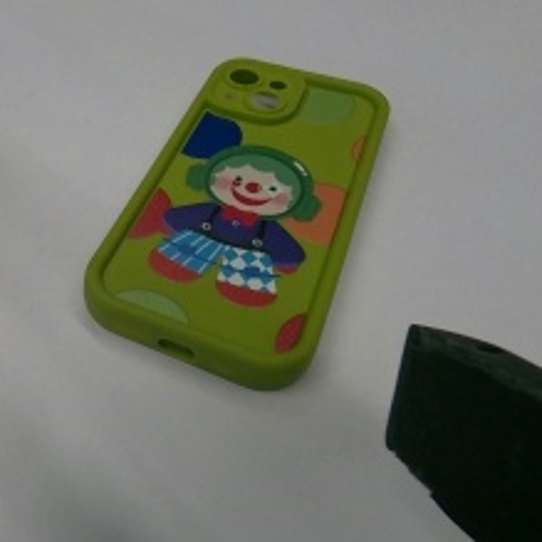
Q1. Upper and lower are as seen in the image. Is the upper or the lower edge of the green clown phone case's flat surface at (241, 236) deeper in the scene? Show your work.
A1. Normal (right, down, forward): [0.21, -0.62, -0.76]
Result: upper

